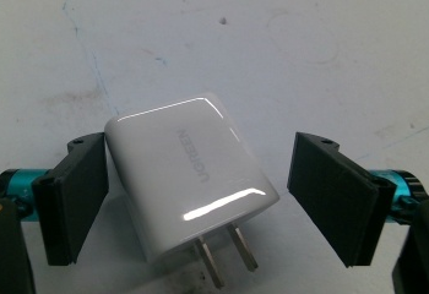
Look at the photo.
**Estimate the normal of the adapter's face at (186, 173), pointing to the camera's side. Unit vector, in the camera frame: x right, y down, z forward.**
x=0.20, y=-0.50, z=-0.84

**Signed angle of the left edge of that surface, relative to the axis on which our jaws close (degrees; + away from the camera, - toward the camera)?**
-4

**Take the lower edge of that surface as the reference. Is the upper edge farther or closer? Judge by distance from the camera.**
Farther

